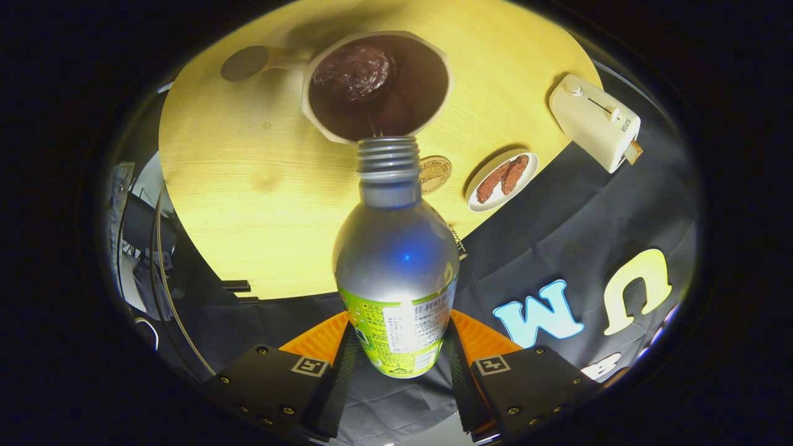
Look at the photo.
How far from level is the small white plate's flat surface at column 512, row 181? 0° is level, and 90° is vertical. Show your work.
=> Normal (right, down, forward): (0.39, 0.76, -0.52)
Up: (0.38, 0.77, -0.52)
Result: 1 degree.
